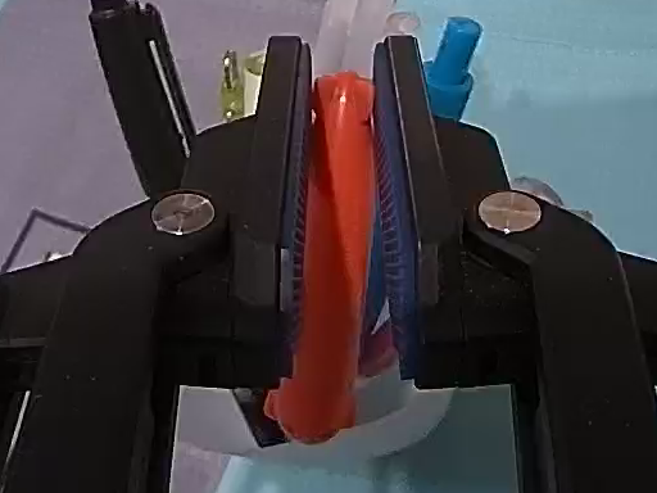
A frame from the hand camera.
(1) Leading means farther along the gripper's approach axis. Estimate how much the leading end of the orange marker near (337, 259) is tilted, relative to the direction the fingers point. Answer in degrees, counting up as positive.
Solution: 64
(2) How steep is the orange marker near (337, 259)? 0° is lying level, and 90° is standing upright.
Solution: 37°
